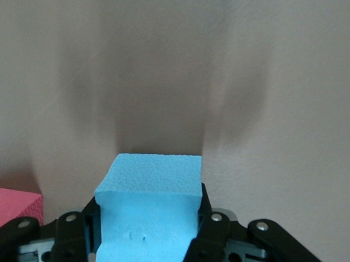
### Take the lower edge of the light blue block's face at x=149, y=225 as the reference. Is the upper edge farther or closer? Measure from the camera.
Closer

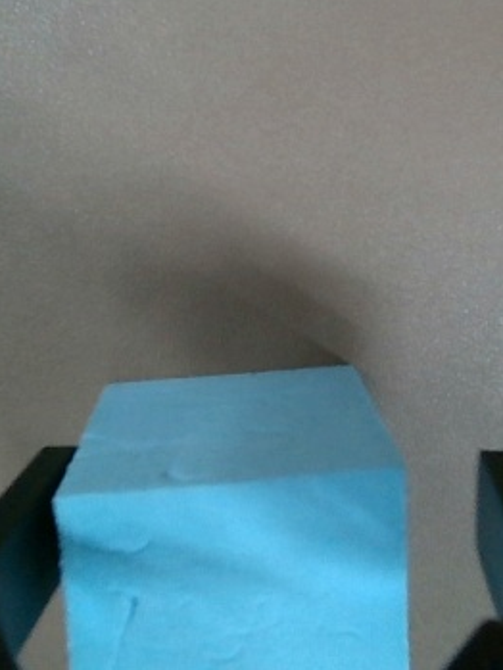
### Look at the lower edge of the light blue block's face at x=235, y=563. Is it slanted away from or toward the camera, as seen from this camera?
Away

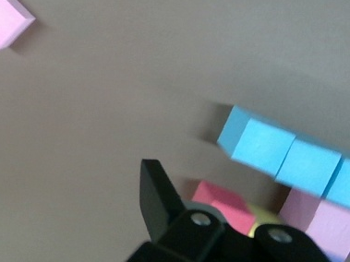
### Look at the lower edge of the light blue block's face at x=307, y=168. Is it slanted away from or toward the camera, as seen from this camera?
Away

